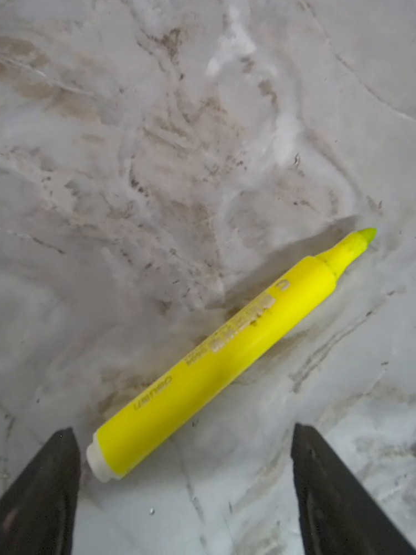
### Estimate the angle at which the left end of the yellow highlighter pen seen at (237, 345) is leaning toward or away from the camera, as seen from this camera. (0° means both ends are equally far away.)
10 deg toward.

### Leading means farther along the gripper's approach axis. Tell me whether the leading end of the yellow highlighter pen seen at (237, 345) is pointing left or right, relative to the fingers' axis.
Right.

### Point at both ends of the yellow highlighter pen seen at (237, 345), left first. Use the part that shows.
(92, 471) and (373, 227)

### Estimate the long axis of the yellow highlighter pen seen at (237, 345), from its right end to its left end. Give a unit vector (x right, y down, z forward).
x=-0.79, y=0.59, z=-0.18

